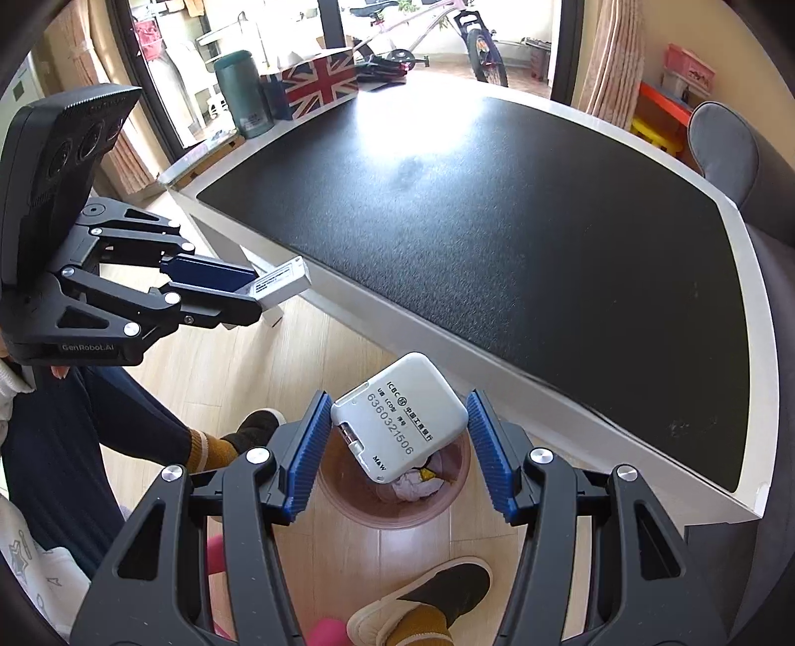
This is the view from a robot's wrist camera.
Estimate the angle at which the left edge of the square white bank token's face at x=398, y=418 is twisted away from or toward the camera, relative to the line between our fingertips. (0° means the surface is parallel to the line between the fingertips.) 1° toward
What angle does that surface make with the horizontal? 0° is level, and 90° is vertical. 10°
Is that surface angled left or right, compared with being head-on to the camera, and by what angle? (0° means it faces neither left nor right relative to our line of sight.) 1° right
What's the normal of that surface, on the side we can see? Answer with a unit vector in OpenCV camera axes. (0.02, -0.38, -0.93)
